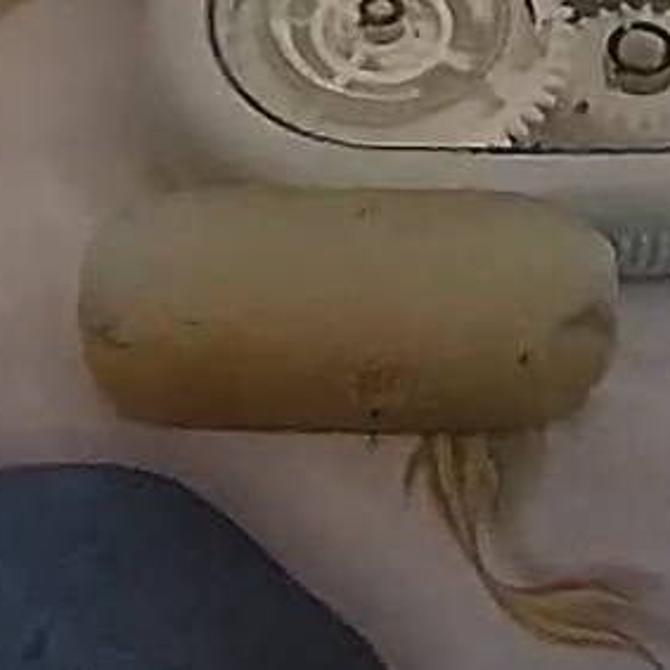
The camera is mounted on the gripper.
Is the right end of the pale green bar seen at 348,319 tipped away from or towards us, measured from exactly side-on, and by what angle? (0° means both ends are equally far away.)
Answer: Away by 2 deg
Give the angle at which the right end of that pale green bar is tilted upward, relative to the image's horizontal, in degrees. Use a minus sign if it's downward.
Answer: -4
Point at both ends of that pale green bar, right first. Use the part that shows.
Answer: 619,336 and 77,294
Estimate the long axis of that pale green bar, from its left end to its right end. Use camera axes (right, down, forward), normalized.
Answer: (1.00, 0.08, 0.02)
